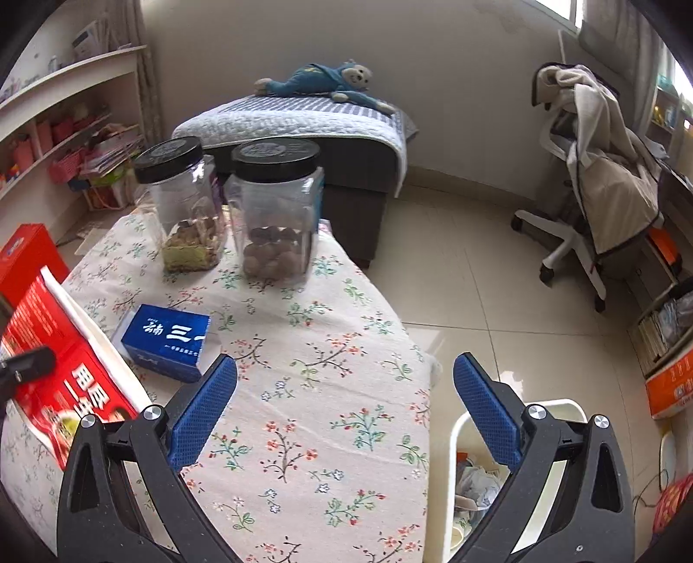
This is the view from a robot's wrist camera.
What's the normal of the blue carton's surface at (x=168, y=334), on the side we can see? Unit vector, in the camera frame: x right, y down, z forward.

x=0.09, y=-0.69, z=-0.72

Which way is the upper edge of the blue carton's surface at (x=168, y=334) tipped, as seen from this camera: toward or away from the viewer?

away

